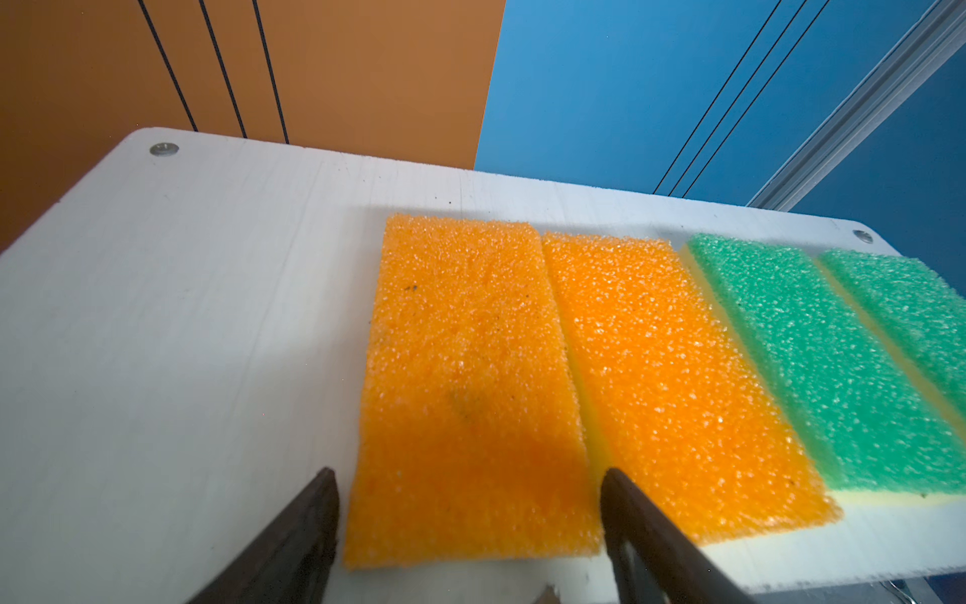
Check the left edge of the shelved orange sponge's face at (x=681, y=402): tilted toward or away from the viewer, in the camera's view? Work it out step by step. Normal (right, down, forward): x=0.20, y=-0.60, z=-0.77
Result: toward
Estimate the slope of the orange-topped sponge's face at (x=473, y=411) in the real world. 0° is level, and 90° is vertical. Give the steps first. Normal (right, down, forward): x=0.15, y=-0.60, z=-0.78
Up: x=0.20, y=-0.61, z=-0.77
Result: 3°
